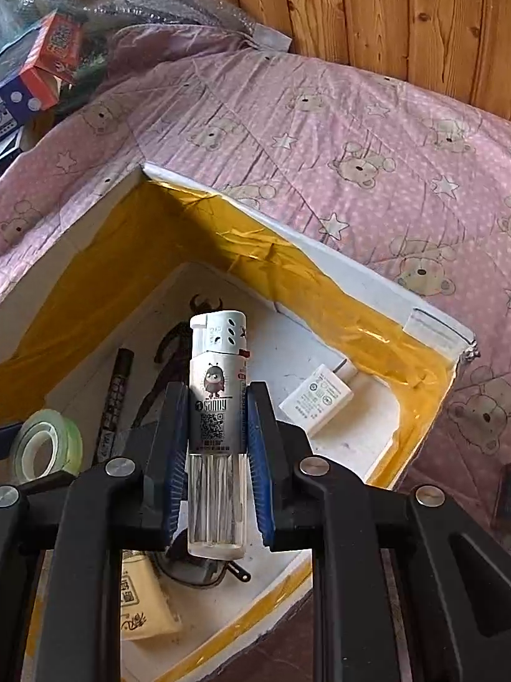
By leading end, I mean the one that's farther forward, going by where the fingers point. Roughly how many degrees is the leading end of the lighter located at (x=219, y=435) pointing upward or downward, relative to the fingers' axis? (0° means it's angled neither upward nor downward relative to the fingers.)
58° up
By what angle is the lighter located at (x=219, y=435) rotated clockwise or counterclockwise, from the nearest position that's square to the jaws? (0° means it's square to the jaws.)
1° CW
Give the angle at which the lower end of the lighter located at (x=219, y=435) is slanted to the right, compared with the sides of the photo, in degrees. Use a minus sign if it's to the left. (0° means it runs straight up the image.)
-1
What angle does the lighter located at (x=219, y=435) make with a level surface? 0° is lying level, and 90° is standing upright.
12°
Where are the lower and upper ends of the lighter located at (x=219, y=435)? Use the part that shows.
(x=217, y=559) and (x=220, y=310)
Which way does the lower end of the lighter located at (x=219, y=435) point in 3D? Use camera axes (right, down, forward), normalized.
x=0.01, y=0.98, z=-0.17
